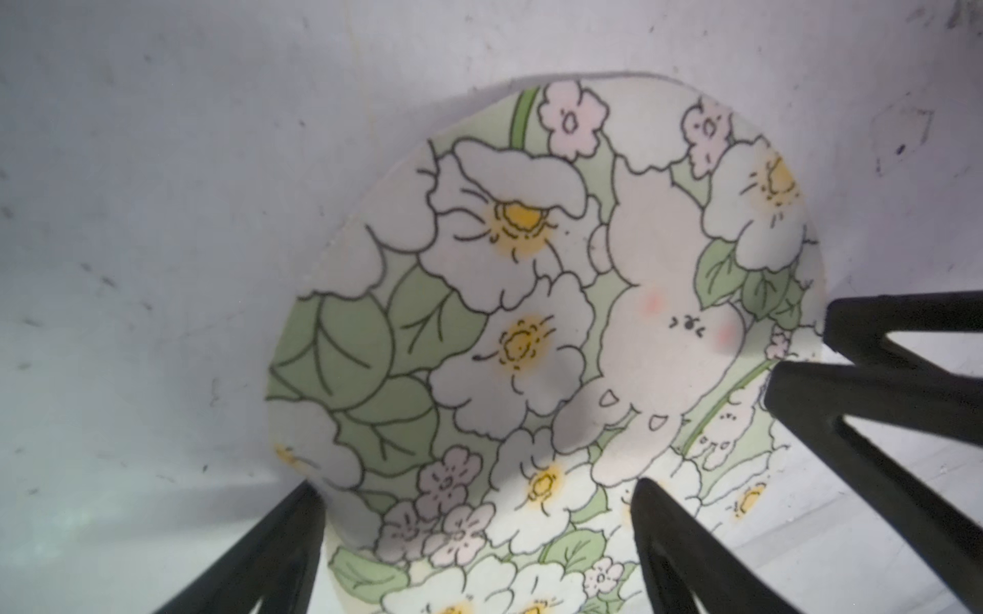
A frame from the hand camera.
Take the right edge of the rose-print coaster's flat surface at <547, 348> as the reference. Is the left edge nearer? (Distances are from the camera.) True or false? True
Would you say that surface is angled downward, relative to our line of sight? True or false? True
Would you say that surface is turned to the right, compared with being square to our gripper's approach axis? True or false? True
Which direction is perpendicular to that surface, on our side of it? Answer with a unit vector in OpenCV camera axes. (0.27, 0.29, -0.92)
